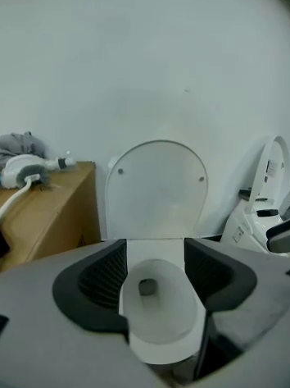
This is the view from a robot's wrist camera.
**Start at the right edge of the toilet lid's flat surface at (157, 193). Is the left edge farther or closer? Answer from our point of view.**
Closer

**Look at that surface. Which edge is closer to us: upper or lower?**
The upper edge

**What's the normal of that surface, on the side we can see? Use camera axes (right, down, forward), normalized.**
(0.11, 0.44, -0.89)

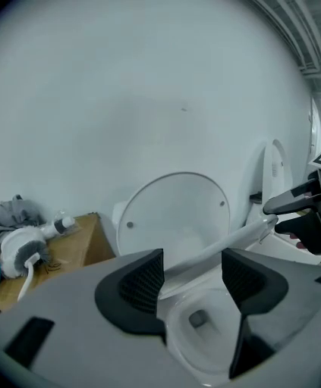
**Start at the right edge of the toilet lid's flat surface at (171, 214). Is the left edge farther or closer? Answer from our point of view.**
Closer

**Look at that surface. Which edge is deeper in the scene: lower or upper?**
The lower edge

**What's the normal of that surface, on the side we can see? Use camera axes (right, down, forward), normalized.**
(0.23, 0.22, -0.95)

